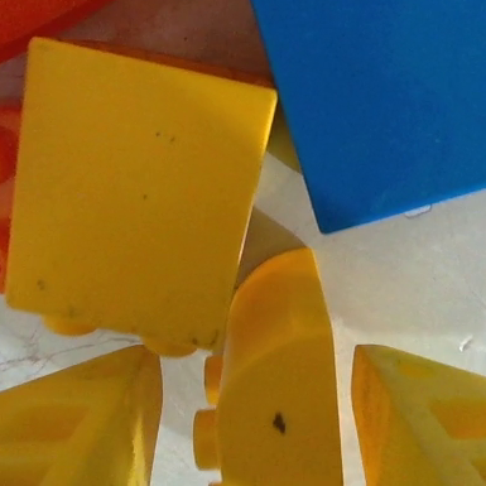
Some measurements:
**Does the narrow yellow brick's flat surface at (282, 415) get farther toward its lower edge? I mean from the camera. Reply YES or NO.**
YES

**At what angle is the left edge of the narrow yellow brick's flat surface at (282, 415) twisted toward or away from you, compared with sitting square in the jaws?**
1° away

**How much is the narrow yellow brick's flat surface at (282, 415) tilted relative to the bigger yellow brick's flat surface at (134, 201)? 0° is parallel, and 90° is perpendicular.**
5°

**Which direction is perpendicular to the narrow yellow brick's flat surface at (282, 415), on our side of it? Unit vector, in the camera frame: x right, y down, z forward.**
(-0.04, 0.29, -0.96)

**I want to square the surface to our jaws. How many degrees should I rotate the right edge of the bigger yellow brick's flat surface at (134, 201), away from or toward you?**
turn it 2° away from me

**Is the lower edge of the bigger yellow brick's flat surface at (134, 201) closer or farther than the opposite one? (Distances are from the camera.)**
farther

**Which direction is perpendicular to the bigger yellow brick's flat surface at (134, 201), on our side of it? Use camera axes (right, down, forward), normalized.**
(-0.05, 0.37, -0.93)

